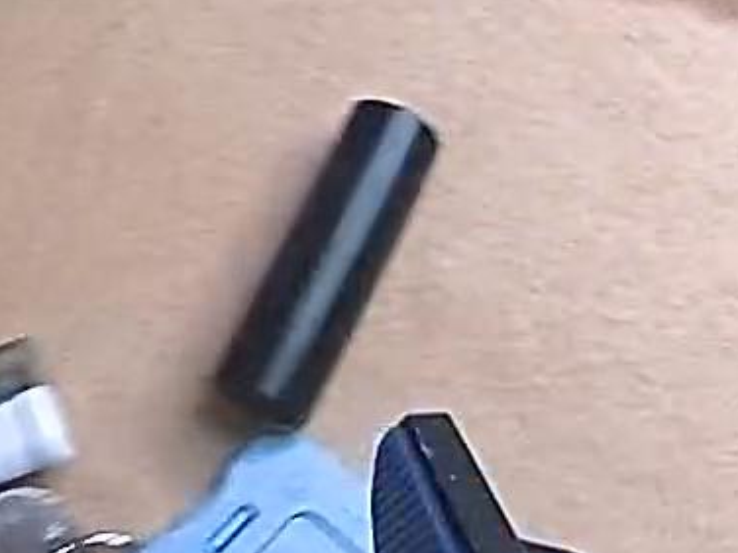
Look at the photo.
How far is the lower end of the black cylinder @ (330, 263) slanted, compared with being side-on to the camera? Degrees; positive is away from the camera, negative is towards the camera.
-17
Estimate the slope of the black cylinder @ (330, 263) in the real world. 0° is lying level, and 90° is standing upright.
1 degree.
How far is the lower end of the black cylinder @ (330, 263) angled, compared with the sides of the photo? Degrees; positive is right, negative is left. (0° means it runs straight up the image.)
-26
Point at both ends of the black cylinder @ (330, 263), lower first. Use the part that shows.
(252, 416) and (404, 108)
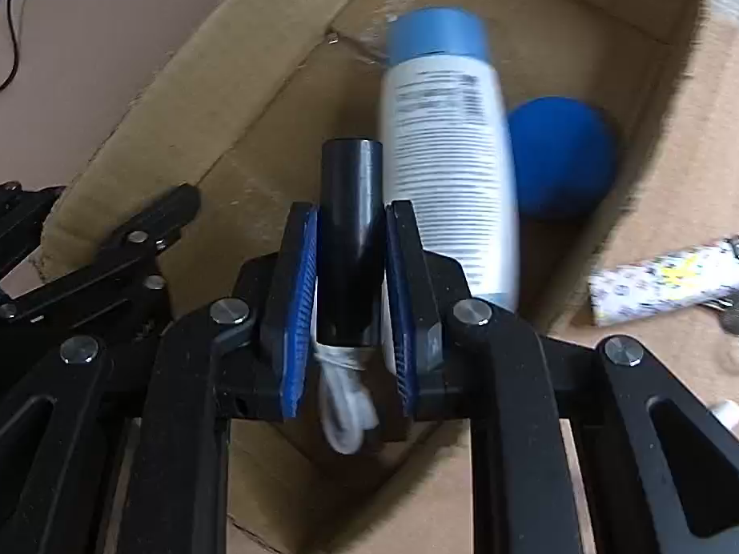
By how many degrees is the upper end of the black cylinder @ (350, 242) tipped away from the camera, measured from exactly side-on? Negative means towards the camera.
-3
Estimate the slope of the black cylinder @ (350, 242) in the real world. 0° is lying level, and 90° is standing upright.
13 degrees.
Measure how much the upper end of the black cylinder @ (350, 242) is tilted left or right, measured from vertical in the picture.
Right by 2 degrees.
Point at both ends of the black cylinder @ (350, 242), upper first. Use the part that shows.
(353, 138) and (347, 346)
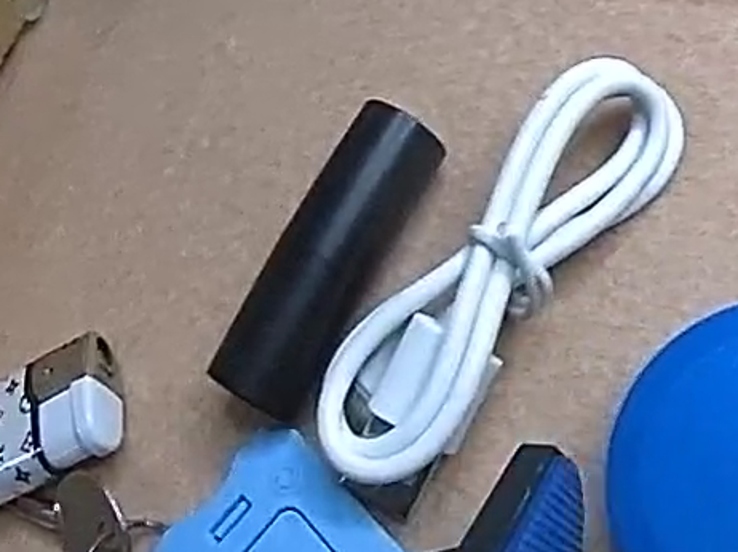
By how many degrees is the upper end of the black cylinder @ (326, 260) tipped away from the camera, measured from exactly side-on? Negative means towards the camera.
7
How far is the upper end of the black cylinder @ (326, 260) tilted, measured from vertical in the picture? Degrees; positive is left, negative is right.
-30
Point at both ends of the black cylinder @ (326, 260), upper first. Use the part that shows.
(414, 116) and (246, 406)
